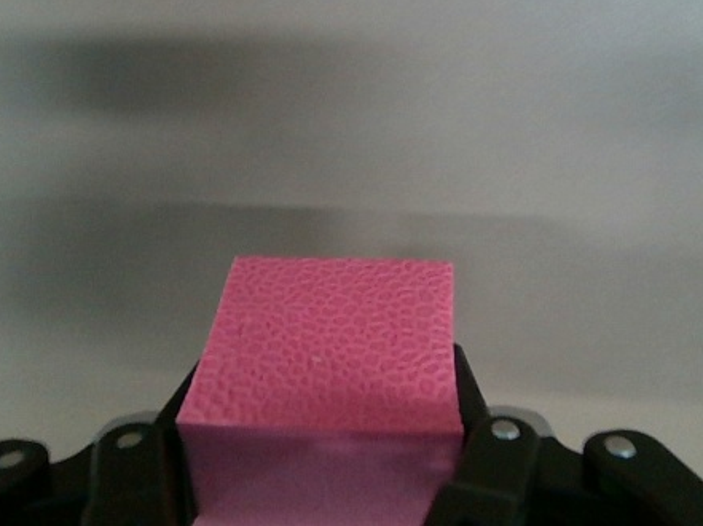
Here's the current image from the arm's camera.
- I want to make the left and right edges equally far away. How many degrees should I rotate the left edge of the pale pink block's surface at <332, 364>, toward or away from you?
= turn it toward me by 3 degrees
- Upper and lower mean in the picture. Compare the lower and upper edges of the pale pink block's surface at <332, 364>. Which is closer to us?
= lower
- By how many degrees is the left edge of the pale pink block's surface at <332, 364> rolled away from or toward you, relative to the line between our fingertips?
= 0 degrees
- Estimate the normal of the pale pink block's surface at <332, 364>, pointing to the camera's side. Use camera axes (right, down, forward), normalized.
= [-0.02, -0.81, -0.59]
